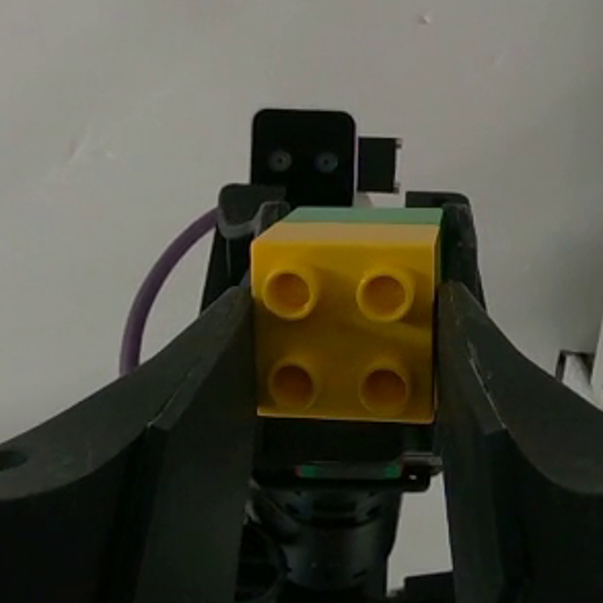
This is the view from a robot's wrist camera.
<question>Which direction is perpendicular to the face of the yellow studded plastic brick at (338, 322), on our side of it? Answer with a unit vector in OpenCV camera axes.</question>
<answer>[-0.14, 0.21, -0.97]</answer>
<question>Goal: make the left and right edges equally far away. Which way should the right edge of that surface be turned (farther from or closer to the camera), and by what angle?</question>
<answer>Turn it 6° farther from the camera.</answer>
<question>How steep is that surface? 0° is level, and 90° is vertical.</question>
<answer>87°.</answer>
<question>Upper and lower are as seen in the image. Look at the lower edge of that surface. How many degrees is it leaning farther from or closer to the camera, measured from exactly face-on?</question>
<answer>13° farther.</answer>
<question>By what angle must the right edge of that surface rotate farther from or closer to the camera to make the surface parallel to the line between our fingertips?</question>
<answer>Turn it 3° farther from the camera.</answer>
